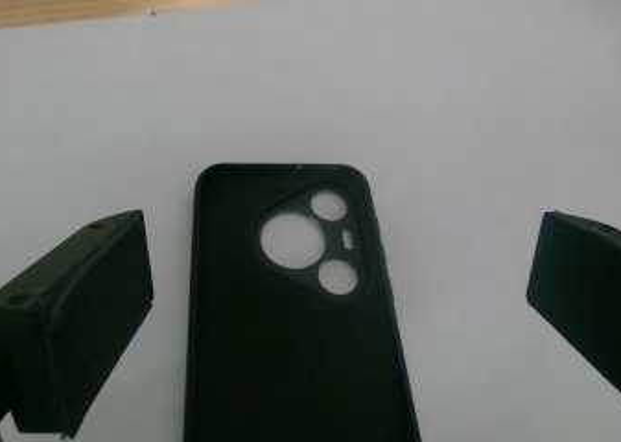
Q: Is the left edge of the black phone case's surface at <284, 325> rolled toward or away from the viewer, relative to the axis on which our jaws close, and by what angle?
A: toward by 7 degrees
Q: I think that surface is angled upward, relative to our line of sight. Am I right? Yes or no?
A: yes
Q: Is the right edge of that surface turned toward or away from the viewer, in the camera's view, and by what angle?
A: away by 6 degrees
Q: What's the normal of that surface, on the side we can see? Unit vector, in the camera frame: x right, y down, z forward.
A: (0.15, -0.52, -0.84)
